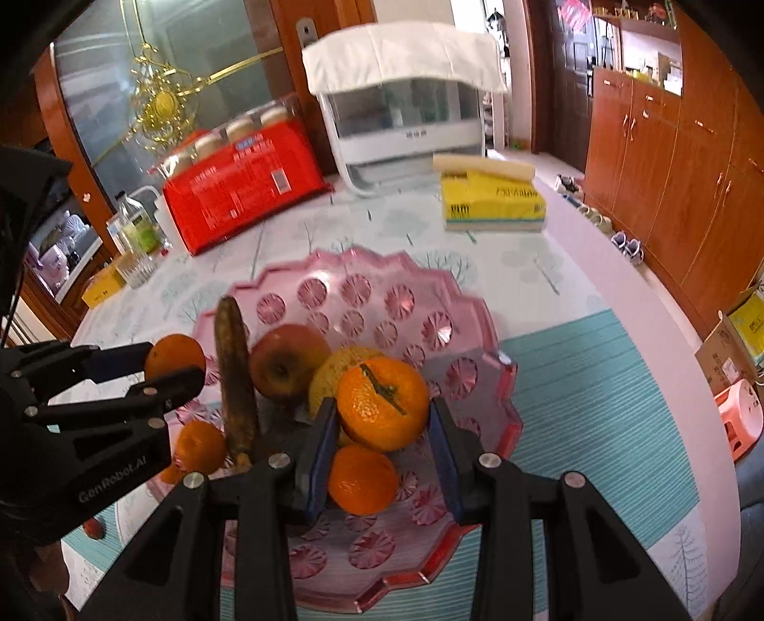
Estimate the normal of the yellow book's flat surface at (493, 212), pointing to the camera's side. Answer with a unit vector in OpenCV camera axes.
x=-0.10, y=0.74, z=-0.67
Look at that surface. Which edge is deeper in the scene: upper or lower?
The lower edge.
